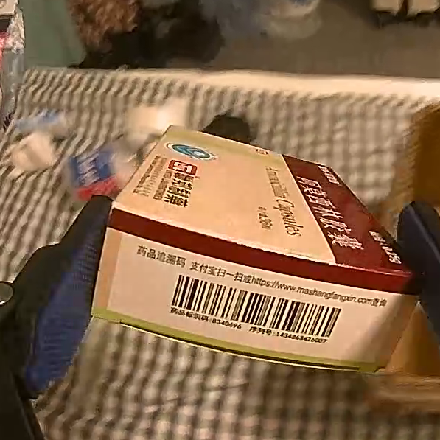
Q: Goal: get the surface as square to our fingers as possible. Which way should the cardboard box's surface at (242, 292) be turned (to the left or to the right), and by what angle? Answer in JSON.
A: {"turn": "left", "degrees": 4}
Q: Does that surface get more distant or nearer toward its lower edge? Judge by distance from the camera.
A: More distant.
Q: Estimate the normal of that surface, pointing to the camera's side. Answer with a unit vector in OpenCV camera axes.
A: x=-0.01, y=0.36, z=-0.93
